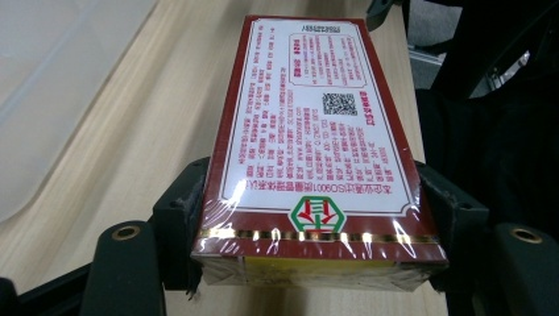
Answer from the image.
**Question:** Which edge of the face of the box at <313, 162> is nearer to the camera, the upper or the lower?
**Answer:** the lower edge

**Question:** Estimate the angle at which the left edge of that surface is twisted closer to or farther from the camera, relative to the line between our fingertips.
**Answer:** 1° closer to the camera

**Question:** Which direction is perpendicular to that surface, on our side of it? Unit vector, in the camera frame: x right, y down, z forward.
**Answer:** (0.02, -0.57, -0.82)

